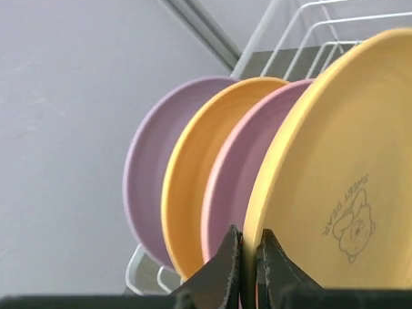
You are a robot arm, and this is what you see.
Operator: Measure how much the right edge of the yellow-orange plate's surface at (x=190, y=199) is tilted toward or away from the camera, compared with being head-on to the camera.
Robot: away by 34 deg
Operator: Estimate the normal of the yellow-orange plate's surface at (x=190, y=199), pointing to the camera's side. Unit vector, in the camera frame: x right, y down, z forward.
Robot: [0.59, 0.04, -0.81]
